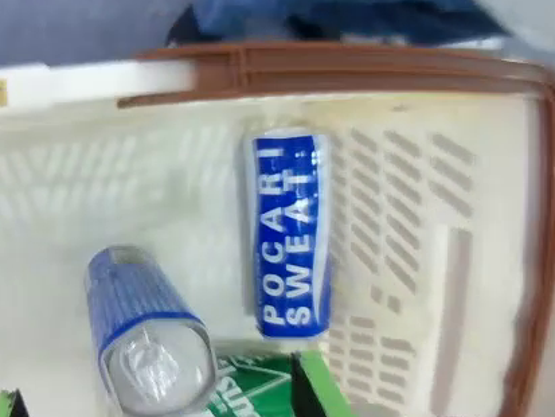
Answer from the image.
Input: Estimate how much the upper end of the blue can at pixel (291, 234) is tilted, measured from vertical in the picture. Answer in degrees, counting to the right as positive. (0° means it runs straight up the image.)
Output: -2
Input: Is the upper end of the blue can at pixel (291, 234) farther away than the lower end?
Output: no
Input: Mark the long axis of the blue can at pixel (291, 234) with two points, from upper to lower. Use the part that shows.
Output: (285, 130) and (292, 338)
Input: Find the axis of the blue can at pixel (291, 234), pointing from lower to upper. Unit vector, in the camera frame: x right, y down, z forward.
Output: [-0.05, -0.98, -0.19]
